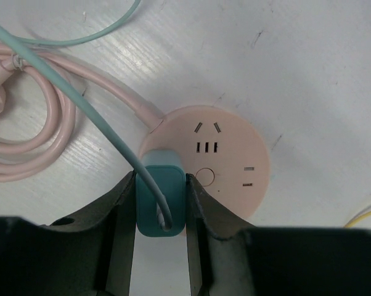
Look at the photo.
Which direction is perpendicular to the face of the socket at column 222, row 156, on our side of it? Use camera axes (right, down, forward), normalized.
x=0.15, y=0.23, z=-0.96
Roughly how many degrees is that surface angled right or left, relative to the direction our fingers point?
Right by 8 deg
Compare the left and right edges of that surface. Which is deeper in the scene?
The right edge
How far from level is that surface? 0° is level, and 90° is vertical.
1 deg
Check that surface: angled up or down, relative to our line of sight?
Down
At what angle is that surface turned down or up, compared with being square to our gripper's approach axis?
Up by 37 deg
